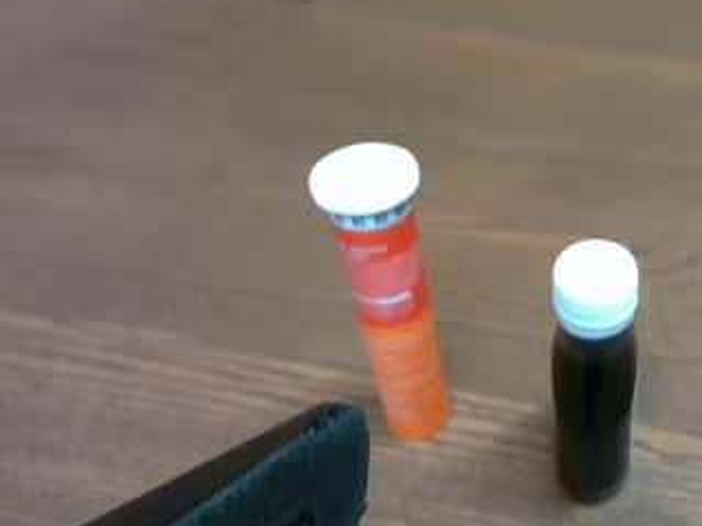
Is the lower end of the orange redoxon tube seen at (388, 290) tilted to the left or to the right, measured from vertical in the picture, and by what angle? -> 14° to the right
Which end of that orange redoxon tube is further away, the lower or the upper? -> The lower end
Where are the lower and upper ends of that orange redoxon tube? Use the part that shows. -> (424, 438) and (353, 144)
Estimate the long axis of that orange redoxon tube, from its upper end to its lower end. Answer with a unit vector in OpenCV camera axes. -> x=0.20, y=0.73, z=0.65
